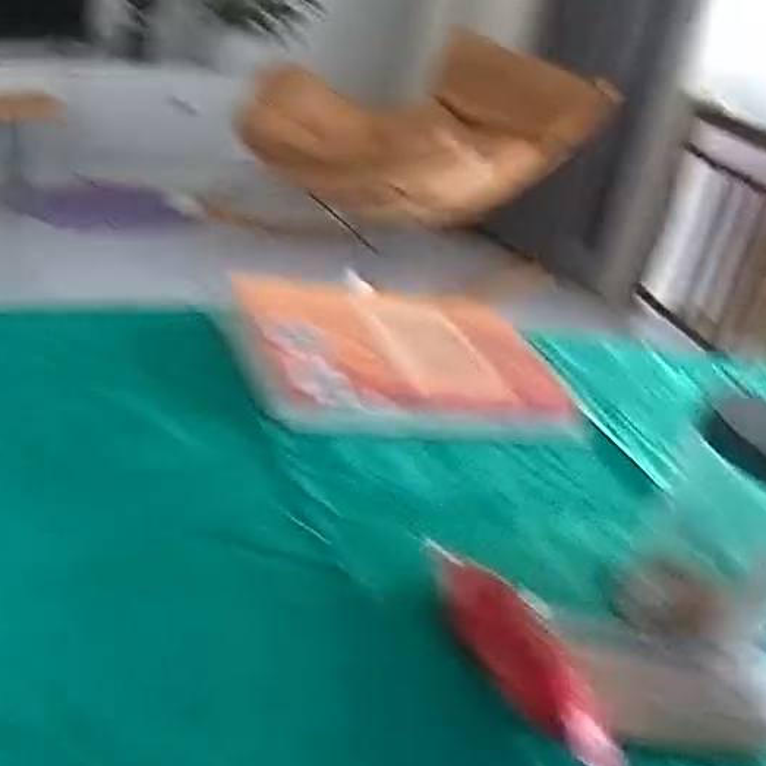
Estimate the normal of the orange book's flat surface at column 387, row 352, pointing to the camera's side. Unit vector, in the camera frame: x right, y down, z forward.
x=0.27, y=-0.83, z=-0.49
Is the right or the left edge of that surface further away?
The right edge
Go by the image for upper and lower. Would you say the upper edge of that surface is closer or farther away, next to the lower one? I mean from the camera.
Farther away
